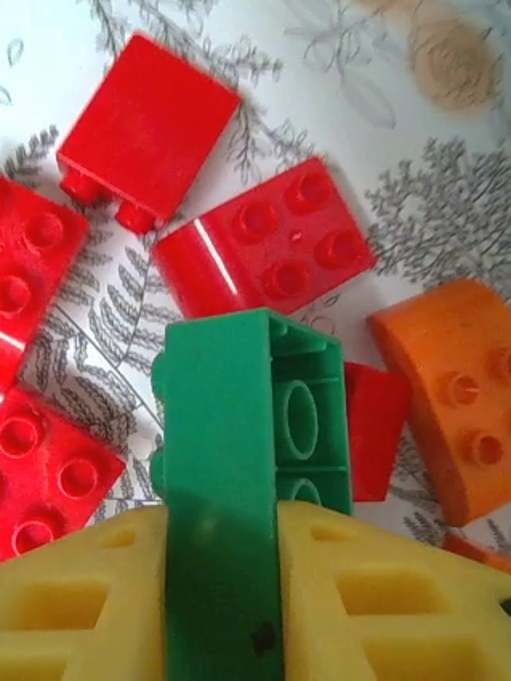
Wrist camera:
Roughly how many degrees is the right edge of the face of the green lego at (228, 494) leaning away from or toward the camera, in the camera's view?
toward the camera by 22°

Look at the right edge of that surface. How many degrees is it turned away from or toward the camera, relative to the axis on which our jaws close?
toward the camera by 23°

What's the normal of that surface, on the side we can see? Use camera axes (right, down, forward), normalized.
(-0.33, -0.25, -0.91)

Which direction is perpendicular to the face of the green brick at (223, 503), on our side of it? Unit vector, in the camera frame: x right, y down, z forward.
(-0.33, -0.25, -0.91)

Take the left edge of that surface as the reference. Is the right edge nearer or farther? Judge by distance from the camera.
nearer

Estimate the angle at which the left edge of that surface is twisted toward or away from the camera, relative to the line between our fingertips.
away from the camera by 22°

